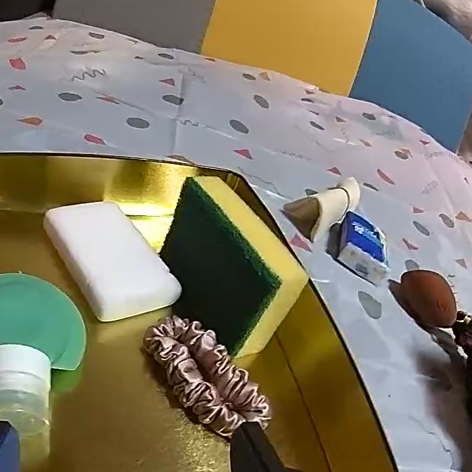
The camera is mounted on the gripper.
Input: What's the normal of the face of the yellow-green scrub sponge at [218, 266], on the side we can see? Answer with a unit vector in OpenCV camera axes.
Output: [-0.73, -0.01, -0.69]
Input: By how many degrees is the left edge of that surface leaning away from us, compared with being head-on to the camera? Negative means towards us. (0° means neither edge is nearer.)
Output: 49
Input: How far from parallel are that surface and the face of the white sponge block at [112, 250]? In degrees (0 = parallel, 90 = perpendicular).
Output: 83°
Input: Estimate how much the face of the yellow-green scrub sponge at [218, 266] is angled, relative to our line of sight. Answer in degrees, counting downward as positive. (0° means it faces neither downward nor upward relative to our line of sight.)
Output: 3
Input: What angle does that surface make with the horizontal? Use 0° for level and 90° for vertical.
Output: 82°
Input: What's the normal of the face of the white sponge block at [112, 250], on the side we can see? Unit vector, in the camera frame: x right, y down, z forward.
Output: [0.37, -0.74, -0.56]
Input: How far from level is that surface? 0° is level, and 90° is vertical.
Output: 2°
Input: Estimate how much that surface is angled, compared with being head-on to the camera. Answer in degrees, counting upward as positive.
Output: 48
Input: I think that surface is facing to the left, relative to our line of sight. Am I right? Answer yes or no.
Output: no
